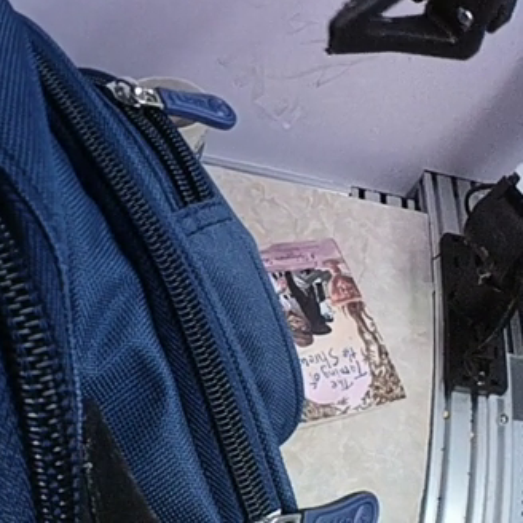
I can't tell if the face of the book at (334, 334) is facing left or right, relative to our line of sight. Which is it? right
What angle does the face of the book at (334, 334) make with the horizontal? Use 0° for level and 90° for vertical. 4 deg
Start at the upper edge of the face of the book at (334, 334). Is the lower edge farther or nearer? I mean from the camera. nearer
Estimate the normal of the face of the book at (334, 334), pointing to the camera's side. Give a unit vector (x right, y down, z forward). x=0.24, y=-0.66, z=-0.71
